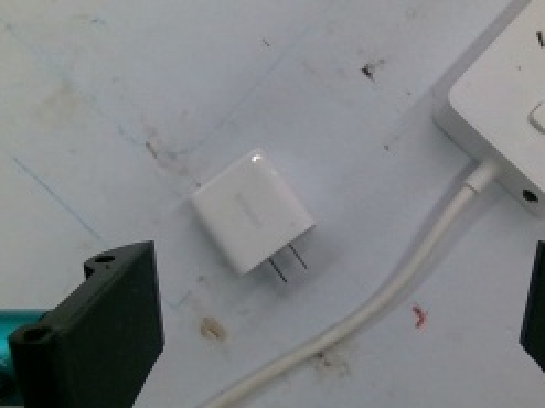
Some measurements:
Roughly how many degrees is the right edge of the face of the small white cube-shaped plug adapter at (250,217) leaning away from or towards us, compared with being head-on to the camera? 13 deg towards us
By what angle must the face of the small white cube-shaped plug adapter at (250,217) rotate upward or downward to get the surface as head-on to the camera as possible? 0 deg
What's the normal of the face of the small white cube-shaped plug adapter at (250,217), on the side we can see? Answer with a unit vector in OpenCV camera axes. (-0.19, -0.03, -0.98)
